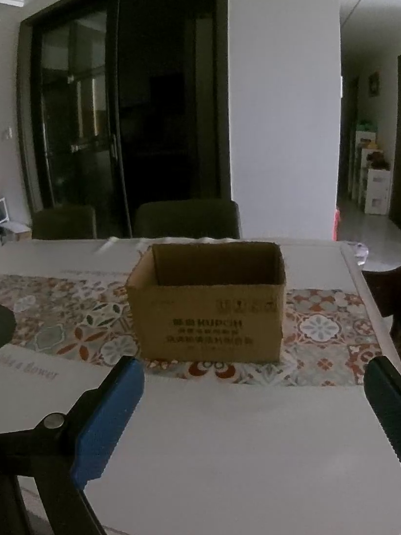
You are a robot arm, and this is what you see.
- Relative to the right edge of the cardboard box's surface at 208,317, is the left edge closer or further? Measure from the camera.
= Further
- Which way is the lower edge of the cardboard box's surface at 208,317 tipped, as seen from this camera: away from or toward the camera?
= Away
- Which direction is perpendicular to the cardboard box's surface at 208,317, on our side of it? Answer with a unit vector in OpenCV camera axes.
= x=-0.16, y=0.48, z=-0.86
